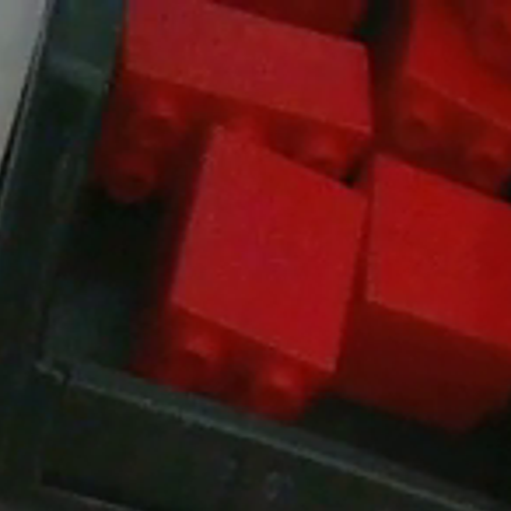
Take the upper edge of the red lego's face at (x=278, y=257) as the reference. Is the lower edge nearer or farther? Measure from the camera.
Nearer
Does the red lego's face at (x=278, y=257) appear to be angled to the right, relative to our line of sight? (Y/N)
Y
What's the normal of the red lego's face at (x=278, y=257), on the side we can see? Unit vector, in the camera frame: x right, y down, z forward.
[0.37, -0.51, -0.78]
